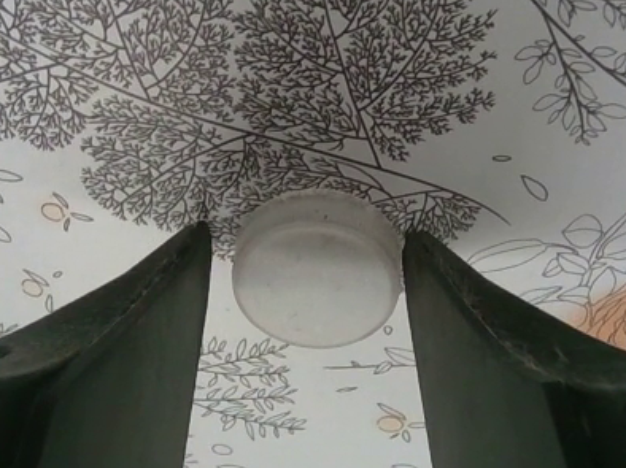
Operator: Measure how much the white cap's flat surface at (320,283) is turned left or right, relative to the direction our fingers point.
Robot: left by 4°
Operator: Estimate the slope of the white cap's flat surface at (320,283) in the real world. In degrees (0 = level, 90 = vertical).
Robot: 3°
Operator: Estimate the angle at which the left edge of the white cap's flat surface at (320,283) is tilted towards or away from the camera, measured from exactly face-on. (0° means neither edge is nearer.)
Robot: away by 5°
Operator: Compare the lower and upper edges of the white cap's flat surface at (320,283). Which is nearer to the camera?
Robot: upper
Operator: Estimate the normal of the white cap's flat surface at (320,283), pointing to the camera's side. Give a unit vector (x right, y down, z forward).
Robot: (-0.07, 0.58, -0.81)
